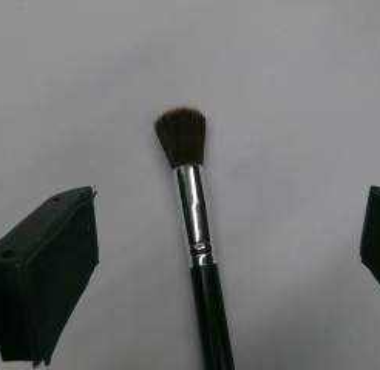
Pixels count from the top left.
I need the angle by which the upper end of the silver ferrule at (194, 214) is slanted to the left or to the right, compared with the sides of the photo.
to the left by 10°
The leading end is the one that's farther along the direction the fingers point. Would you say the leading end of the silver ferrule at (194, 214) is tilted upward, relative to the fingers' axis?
yes
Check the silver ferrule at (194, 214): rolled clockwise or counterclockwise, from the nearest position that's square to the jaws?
counterclockwise
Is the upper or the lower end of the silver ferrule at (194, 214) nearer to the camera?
the lower end
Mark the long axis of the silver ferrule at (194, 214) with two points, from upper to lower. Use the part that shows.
(185, 165) and (202, 265)
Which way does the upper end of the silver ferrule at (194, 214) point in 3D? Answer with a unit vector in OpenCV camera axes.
(-0.16, -0.94, 0.31)
